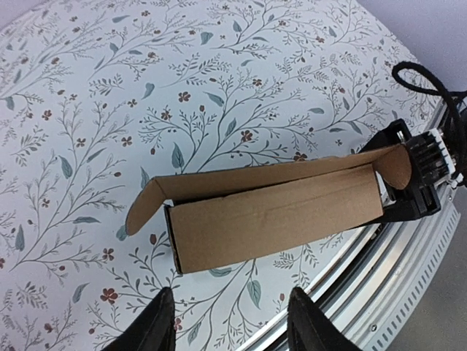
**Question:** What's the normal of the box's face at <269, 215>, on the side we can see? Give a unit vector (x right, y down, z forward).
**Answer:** [0.13, -0.22, -0.97]

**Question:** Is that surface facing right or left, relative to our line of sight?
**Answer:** right

